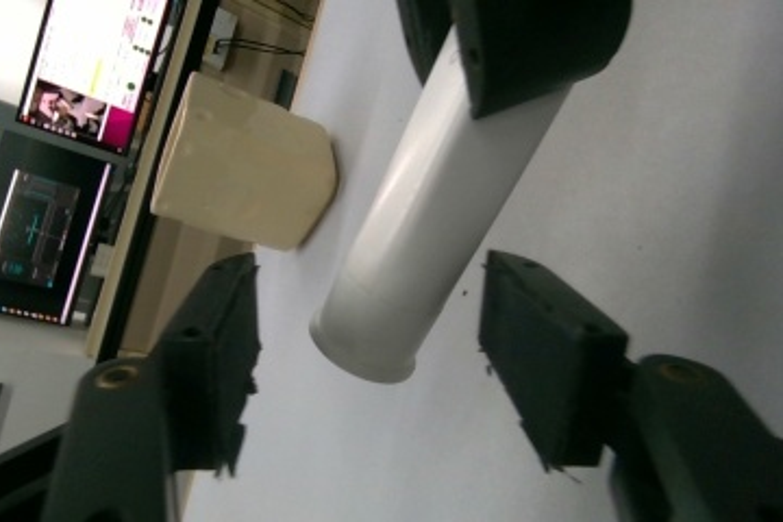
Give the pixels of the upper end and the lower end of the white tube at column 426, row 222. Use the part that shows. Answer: column 507, row 53 and column 352, row 373
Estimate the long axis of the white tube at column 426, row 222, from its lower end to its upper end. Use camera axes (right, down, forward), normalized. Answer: x=0.40, y=-0.87, z=-0.29
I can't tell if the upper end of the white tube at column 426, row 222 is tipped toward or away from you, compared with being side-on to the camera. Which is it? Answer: Toward.
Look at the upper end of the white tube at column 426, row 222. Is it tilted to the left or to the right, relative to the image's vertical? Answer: Right.
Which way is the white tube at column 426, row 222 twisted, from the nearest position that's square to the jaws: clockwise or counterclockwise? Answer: CW.
